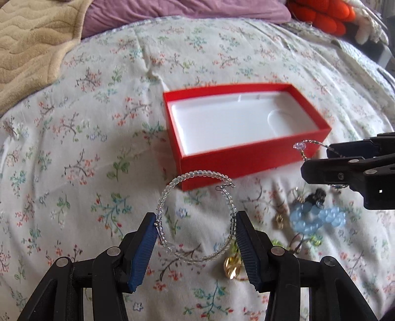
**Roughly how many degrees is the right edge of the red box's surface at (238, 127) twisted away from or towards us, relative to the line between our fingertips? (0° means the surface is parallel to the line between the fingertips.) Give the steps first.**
Normal (right, down, forward): [0.06, -0.53, -0.85]
Line between the fingertips: [1.00, 0.01, 0.01]
Result: 3° away

